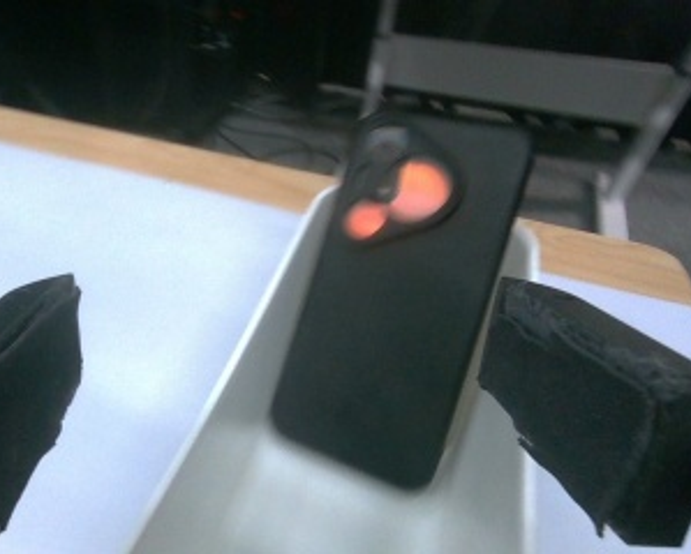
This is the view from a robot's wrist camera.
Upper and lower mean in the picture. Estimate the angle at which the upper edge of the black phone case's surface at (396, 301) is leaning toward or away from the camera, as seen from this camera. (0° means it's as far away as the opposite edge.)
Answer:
1 degree away
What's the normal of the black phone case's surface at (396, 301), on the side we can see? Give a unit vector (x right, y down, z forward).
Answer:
x=-0.17, y=-0.06, z=-0.98
